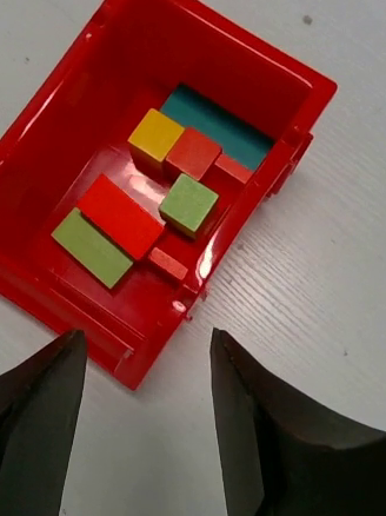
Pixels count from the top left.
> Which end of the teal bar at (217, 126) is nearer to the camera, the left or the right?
right
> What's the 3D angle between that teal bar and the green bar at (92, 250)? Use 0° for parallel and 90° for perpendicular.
6°
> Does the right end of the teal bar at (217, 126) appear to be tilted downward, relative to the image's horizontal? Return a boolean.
true
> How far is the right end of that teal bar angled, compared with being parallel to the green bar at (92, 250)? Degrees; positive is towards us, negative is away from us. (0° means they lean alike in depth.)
0
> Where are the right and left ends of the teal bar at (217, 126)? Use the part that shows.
(265, 156) and (169, 94)
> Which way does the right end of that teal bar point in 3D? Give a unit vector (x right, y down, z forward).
x=0.82, y=0.56, z=-0.08
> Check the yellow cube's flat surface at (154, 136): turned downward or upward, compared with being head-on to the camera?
up
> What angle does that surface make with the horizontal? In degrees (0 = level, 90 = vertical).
1°
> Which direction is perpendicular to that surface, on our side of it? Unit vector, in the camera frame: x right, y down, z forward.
x=-0.01, y=-0.18, z=-0.98
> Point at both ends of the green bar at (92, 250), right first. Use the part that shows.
(123, 276) and (60, 222)
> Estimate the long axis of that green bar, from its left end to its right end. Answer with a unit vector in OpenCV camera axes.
x=0.76, y=0.65, z=-0.06
